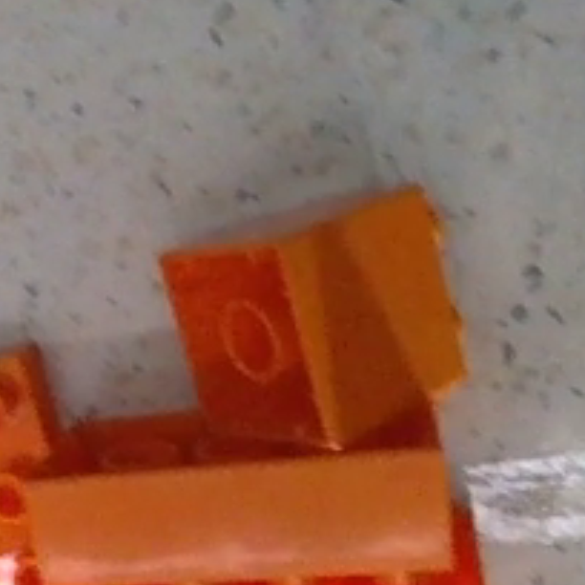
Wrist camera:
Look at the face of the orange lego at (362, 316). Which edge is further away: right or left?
Right
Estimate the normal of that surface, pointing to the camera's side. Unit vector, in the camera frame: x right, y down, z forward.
[0.62, -0.03, -0.78]
